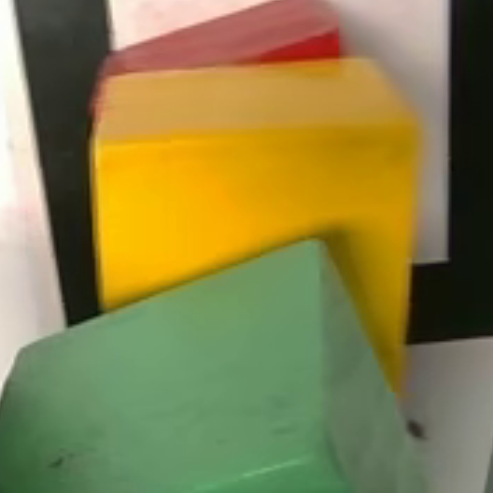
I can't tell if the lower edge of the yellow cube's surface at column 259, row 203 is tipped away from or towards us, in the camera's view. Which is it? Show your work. Normal (right, down, forward): x=0.06, y=0.31, z=-0.95
Result: Away.
